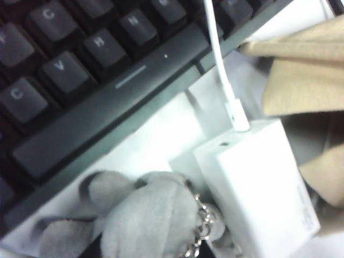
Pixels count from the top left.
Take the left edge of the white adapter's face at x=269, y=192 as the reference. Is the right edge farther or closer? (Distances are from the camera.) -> farther
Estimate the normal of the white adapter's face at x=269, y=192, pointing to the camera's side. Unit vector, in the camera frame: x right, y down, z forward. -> x=0.32, y=-0.01, z=-0.95
